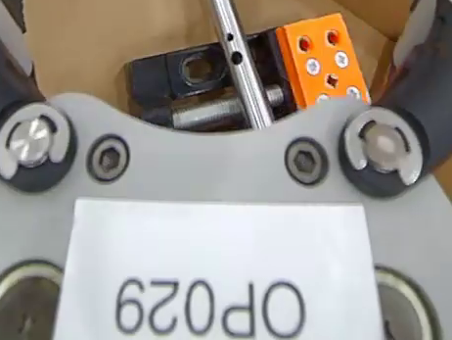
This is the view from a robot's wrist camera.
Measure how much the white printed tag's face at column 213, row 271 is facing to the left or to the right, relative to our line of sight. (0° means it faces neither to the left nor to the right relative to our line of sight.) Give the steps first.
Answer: Normal (right, down, forward): [0.02, -0.27, -0.96]
Result: 0°
